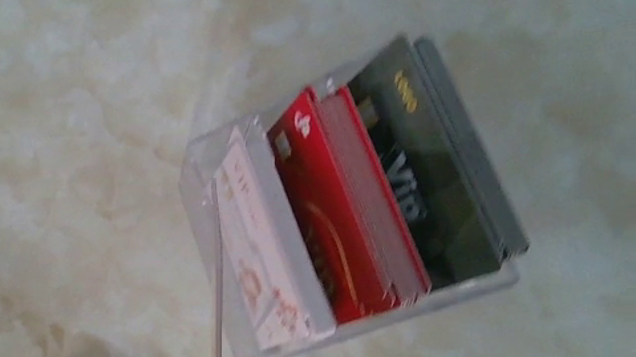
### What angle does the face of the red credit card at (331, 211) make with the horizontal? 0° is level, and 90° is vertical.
54 degrees

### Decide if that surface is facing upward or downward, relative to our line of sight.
down

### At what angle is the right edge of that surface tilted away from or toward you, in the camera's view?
toward by 50 degrees

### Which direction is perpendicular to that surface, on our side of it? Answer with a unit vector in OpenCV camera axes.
x=-0.77, y=0.16, z=-0.62

